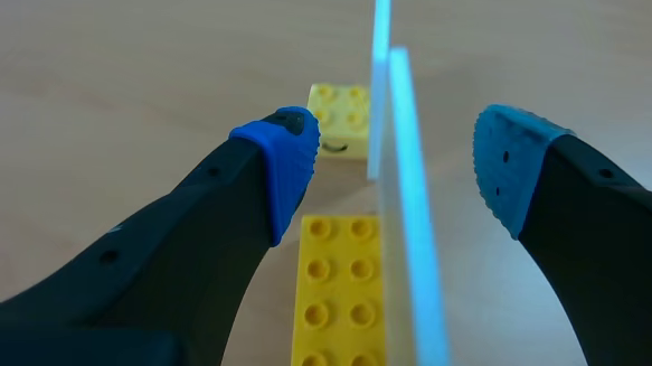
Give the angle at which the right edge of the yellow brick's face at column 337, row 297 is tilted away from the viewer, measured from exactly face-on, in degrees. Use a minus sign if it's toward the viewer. -2
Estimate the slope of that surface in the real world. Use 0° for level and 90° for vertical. 4°
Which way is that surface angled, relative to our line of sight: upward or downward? Up
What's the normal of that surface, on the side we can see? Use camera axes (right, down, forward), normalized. [-0.05, -0.54, -0.84]
